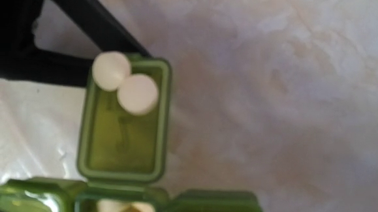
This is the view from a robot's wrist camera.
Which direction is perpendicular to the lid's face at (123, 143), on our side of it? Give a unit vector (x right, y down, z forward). (-0.18, -0.21, -0.96)
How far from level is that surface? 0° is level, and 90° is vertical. 4 degrees
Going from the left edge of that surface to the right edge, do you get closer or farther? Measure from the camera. closer
